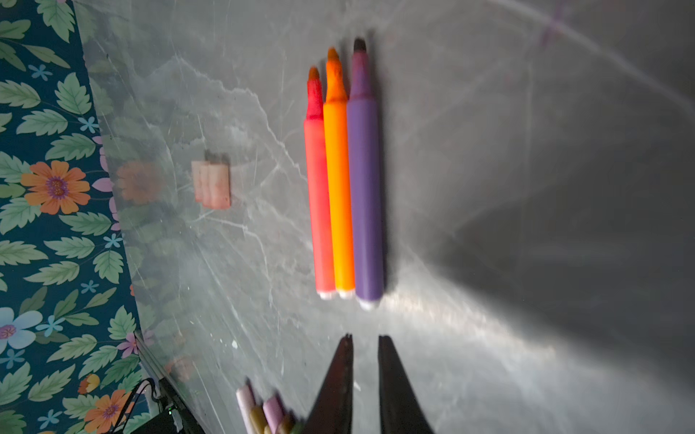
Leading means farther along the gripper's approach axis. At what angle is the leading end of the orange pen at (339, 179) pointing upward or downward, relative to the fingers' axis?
up by 71 deg
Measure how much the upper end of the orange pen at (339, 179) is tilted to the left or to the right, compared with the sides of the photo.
left by 3 deg
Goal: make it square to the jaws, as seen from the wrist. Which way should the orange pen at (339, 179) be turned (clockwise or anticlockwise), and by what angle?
turn it clockwise by 2 deg
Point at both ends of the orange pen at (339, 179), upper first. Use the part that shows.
(333, 47) and (344, 298)
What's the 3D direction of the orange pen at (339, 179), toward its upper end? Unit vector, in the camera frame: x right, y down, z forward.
[-0.05, -0.99, -0.16]
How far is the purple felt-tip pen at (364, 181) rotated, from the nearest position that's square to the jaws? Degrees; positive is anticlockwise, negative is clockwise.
3
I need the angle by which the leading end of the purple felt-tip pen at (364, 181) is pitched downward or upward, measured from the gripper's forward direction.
up by 72 deg
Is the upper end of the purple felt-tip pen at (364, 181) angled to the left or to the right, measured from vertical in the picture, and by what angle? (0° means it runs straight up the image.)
left by 3 deg
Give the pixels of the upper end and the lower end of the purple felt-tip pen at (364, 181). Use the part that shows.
(358, 38) and (371, 310)
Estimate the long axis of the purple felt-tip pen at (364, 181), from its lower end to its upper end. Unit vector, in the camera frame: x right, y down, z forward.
[-0.06, -0.98, -0.17]
